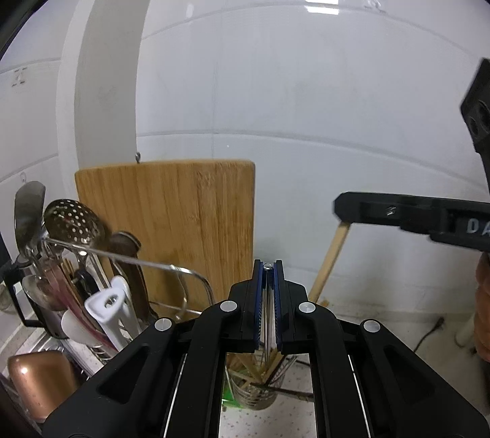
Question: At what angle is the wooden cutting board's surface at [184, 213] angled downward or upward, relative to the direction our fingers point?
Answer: 11° down

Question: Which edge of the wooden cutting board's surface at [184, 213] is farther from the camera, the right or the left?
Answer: left

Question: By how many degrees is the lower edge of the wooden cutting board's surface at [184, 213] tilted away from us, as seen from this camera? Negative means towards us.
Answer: 26

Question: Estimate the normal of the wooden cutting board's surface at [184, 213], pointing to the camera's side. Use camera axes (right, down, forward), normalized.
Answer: (-0.11, 0.44, -0.89)

